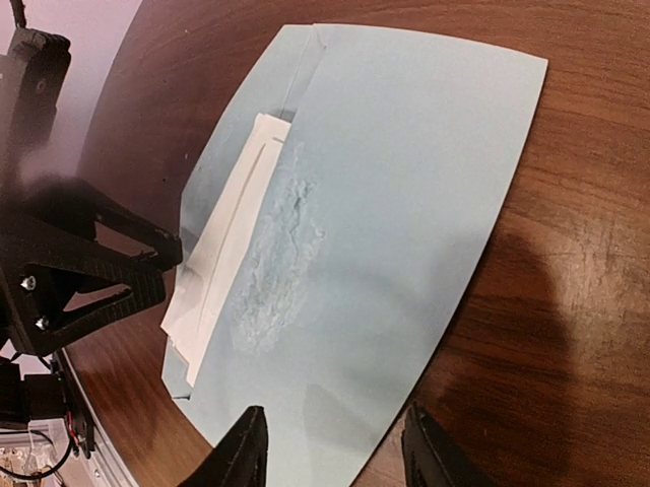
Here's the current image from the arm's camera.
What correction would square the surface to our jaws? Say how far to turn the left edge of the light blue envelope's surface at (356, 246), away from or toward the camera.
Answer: turn it 33 deg toward the camera
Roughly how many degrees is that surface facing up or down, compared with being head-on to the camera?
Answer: 8 deg up
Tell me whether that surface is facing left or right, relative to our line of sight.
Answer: left
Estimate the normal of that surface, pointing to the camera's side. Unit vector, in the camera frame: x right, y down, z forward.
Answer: x=-0.57, y=-0.13, z=-0.81
